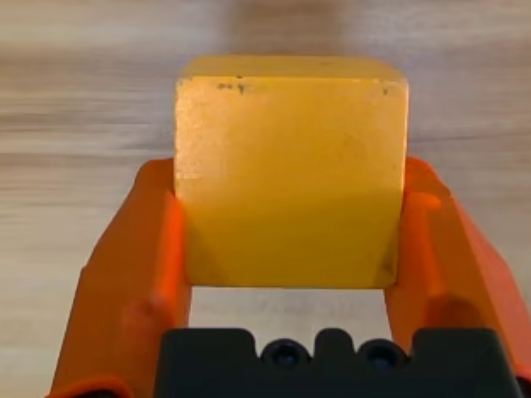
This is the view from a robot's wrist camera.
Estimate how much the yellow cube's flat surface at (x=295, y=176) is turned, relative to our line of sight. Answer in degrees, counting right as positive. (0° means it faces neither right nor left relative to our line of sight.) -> 2
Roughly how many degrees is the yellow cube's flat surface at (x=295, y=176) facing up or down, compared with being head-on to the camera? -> 16° down
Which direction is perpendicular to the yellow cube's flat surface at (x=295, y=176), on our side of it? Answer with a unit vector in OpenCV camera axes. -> x=0.00, y=0.32, z=-0.95
